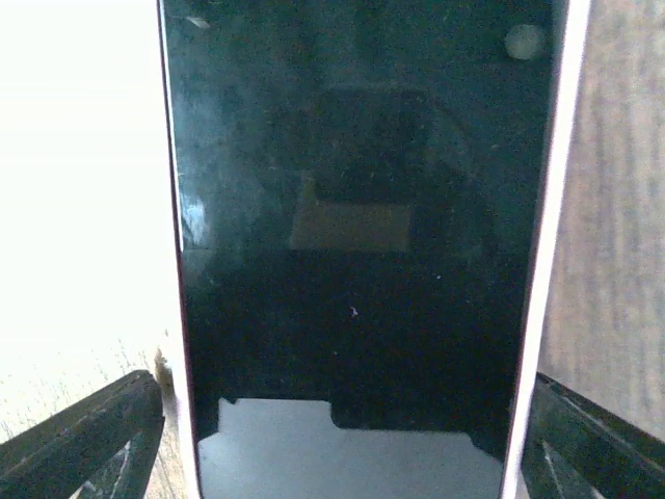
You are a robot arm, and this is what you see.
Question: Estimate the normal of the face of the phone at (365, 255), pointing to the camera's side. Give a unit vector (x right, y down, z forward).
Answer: x=-0.02, y=0.23, z=-0.97

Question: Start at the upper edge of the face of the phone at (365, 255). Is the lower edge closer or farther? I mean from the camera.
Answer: Farther

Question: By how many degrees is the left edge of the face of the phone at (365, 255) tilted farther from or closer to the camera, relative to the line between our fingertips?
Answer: Farther from the camera by 1 degree

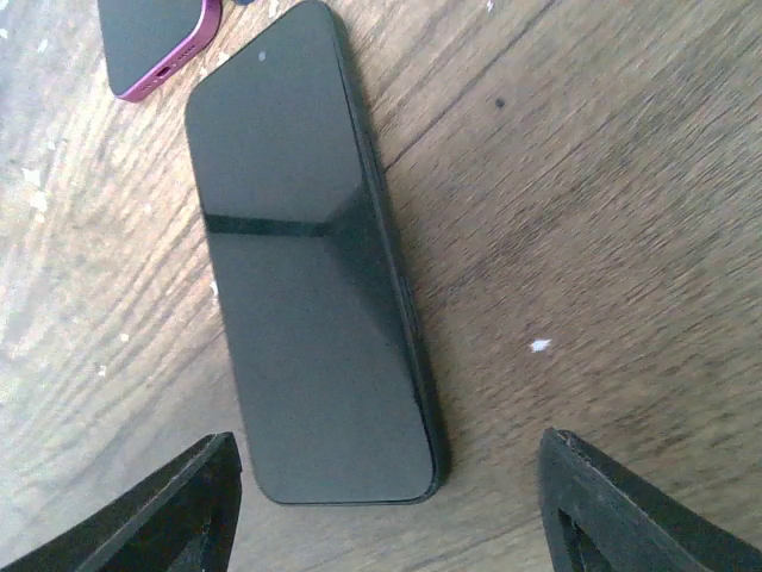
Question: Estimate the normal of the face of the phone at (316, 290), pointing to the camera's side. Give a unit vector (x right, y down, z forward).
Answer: x=-0.53, y=0.01, z=-0.85

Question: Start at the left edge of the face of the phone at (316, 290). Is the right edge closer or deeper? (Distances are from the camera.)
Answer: Closer

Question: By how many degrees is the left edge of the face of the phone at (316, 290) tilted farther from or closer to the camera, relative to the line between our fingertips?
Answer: Farther from the camera by 31 degrees

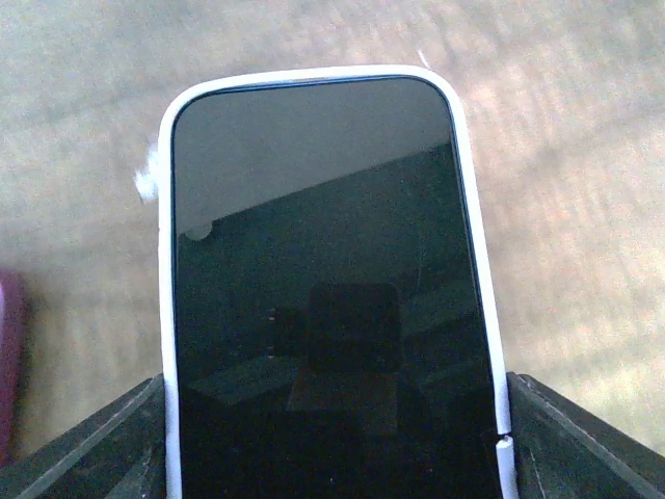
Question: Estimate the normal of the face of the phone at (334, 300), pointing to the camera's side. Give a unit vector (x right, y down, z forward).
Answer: x=0.00, y=-0.18, z=-0.98

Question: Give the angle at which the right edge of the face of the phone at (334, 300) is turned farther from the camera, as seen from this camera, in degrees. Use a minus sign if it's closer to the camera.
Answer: 0

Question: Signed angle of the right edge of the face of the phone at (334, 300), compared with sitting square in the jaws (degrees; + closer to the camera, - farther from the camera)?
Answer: -1

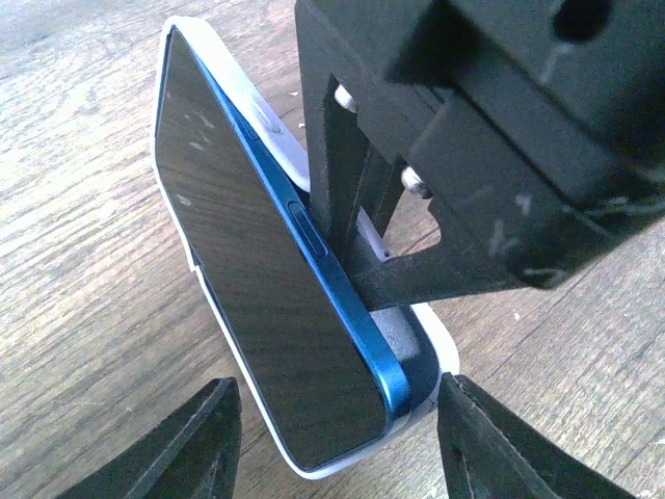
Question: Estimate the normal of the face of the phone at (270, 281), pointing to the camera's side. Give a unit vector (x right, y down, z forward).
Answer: x=-0.79, y=0.22, z=-0.57

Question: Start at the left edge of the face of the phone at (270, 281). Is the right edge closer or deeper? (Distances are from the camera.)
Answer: Closer

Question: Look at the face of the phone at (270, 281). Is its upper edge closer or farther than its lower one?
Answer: Closer

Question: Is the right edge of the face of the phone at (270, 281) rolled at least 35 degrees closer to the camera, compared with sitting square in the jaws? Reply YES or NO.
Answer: YES

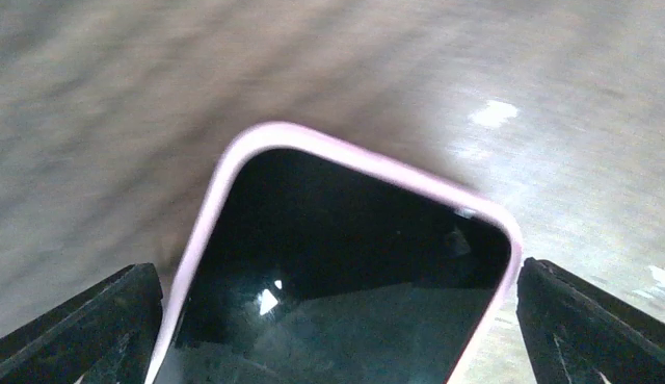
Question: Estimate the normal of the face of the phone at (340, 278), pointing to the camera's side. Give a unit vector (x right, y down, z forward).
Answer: x=0.08, y=0.36, z=-0.93

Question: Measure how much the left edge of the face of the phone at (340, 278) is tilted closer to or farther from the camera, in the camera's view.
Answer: Closer to the camera by 6 degrees

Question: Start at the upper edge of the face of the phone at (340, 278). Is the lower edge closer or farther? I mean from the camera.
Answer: Farther

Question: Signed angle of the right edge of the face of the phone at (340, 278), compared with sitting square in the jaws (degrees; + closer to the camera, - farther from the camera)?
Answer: -5

